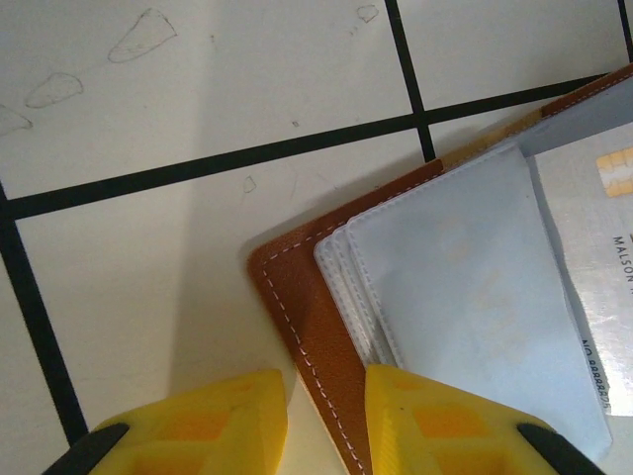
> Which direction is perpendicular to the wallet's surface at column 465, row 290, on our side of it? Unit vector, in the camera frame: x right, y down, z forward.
[0.31, 0.02, -0.95]
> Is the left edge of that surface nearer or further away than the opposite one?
Nearer
